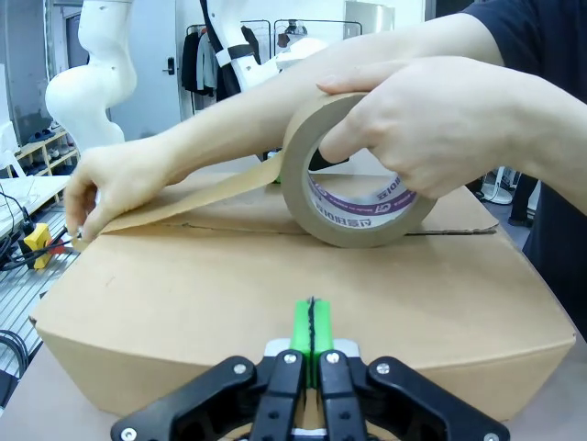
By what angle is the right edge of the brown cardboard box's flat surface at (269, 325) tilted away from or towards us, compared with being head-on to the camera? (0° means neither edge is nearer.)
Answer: 4° towards us
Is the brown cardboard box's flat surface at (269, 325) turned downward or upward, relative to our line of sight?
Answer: upward
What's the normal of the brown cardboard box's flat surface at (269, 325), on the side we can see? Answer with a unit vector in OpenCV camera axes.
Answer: [0.00, -0.87, -0.50]
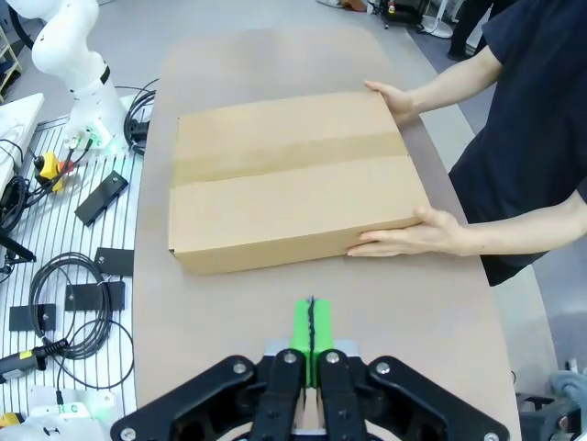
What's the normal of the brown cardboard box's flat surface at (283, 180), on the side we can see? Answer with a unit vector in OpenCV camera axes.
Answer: [0.04, -0.48, -0.88]
